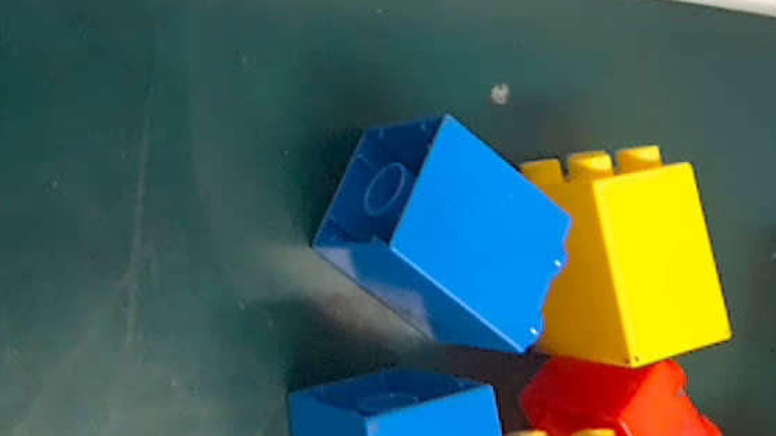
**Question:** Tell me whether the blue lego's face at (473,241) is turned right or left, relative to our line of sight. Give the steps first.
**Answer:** Normal (right, down, forward): (0.57, 0.05, -0.82)
Result: Right

